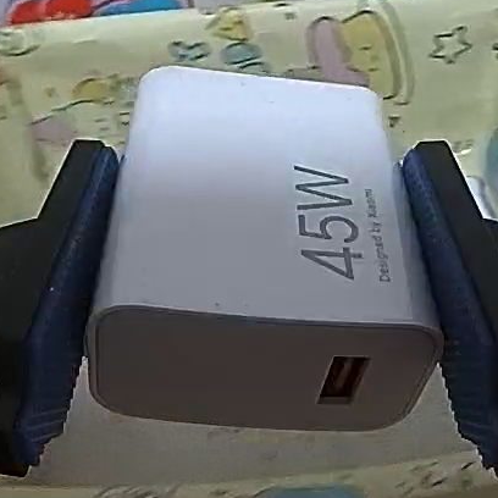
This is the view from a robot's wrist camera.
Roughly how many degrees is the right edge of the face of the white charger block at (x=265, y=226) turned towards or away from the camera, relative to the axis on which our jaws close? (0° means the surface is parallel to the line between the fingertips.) away from the camera by 8 degrees
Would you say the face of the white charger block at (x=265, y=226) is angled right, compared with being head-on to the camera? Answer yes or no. yes
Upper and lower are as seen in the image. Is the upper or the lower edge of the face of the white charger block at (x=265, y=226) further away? the upper edge
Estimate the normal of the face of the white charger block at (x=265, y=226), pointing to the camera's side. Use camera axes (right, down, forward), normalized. x=0.13, y=-0.69, z=-0.71
